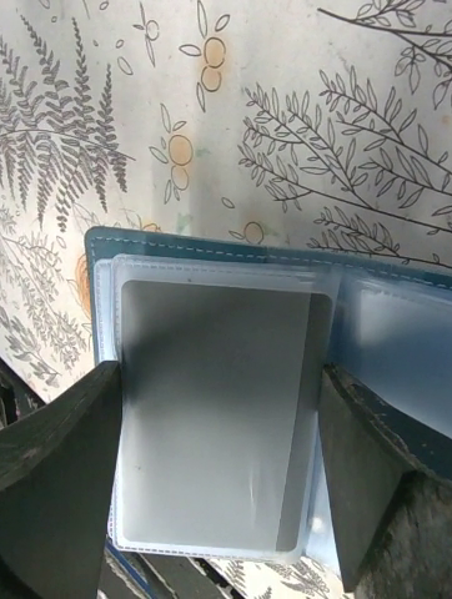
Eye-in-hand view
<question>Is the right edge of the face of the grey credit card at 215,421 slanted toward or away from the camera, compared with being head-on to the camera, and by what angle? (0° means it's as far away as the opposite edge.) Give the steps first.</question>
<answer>Normal (right, down, forward): x=-0.07, y=0.34, z=-0.94
Result: toward the camera by 6 degrees</answer>
